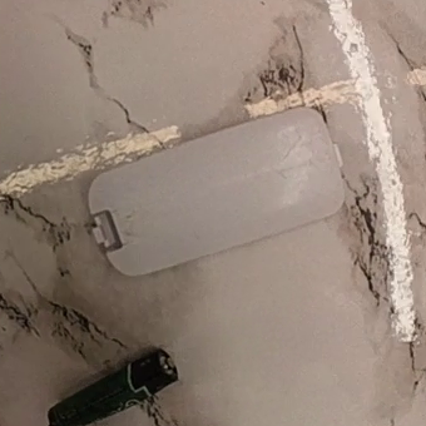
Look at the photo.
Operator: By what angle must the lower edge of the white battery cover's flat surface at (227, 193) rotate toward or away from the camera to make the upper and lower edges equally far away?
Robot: Turn it toward the camera by 7 deg
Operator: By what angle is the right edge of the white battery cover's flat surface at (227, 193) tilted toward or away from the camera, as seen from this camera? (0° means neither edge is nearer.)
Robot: Away from the camera by 8 deg
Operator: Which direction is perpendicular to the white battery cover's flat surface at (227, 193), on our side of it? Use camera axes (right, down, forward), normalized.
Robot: [0.11, 0.16, -0.98]
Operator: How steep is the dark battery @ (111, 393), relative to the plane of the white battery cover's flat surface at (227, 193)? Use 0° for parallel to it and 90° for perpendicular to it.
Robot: 4 deg
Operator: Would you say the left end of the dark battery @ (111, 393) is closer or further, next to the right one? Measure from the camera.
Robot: Further
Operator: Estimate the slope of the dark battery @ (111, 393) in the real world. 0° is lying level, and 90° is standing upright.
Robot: 1 deg
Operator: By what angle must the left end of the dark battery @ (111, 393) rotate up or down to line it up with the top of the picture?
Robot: Turn it up by 27 deg
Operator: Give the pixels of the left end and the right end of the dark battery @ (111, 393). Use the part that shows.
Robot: (48, 424) and (173, 360)
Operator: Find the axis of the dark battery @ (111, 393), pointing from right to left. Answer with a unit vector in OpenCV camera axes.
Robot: [-0.82, 0.56, 0.08]
